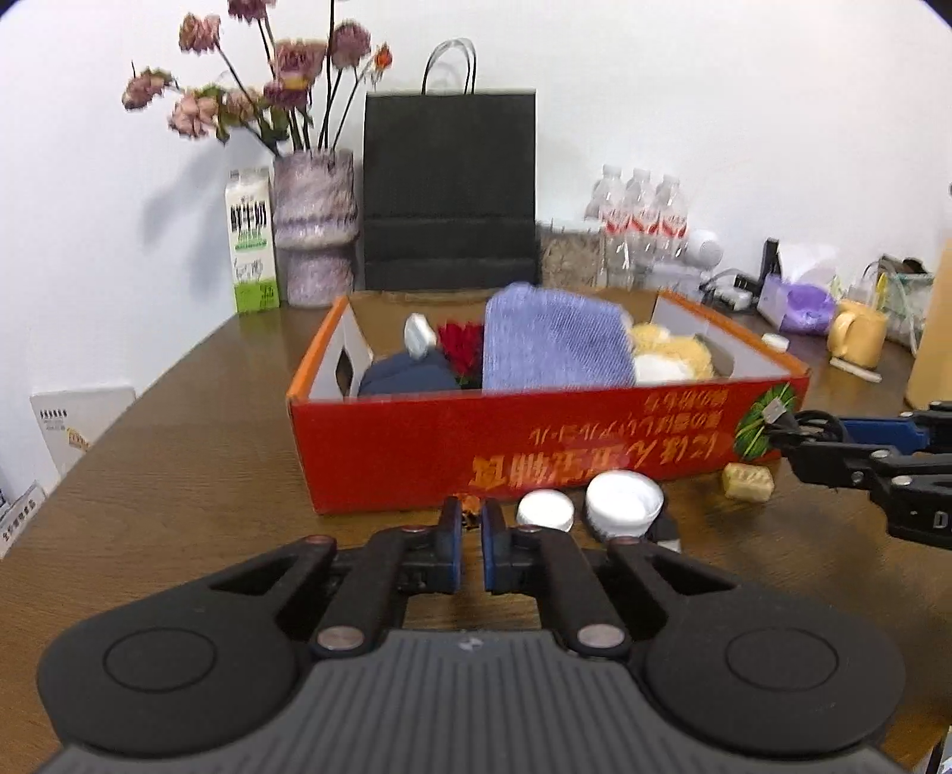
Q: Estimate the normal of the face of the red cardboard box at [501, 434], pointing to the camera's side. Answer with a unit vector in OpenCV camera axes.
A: [0.15, 0.47, -0.87]
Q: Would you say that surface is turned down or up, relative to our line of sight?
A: Down.
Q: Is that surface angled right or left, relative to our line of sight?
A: Right.
